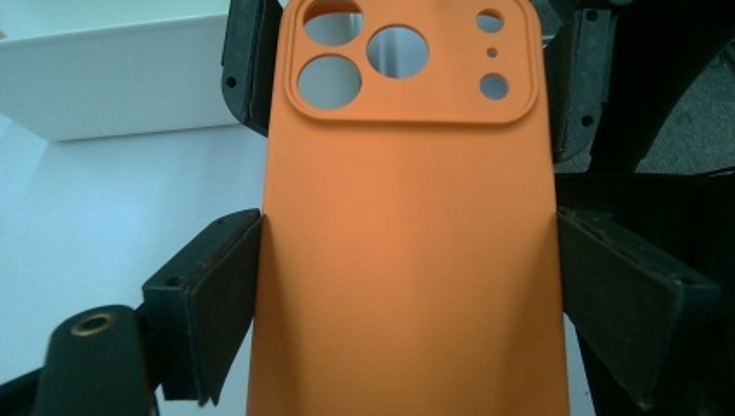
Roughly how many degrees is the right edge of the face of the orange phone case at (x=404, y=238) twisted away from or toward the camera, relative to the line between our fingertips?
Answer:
0 degrees
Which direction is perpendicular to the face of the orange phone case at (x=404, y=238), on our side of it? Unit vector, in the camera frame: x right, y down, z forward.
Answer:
[-0.01, -0.21, -0.98]
